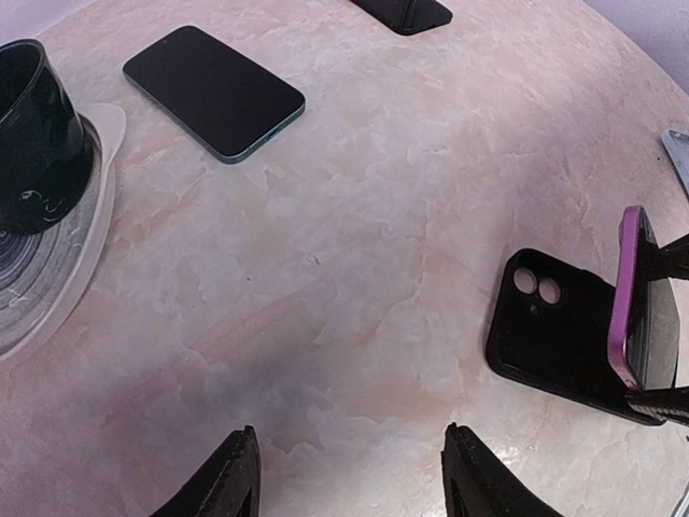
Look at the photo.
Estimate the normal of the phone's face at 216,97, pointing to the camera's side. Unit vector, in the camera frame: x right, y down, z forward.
(0.08, -0.35, -0.93)
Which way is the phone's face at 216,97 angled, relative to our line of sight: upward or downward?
upward
